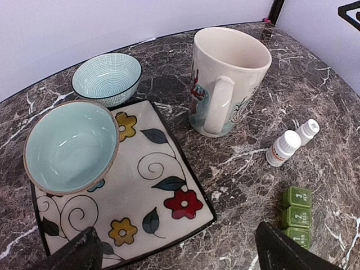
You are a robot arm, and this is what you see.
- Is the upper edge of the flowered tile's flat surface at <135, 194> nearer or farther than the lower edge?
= Farther.
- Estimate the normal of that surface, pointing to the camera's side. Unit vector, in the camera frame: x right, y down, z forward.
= x=0.07, y=-0.55, z=-0.83
